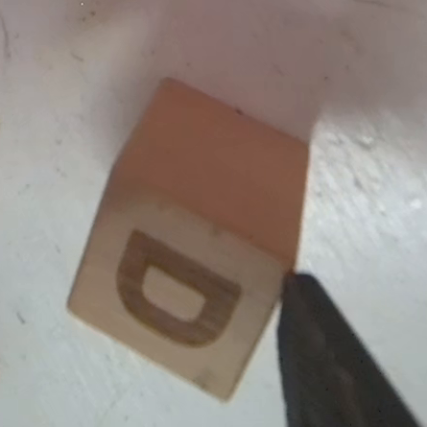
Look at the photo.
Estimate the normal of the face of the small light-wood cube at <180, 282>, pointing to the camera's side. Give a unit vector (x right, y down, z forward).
x=-0.22, y=0.54, z=-0.81
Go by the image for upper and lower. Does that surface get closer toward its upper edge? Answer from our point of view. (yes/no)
yes
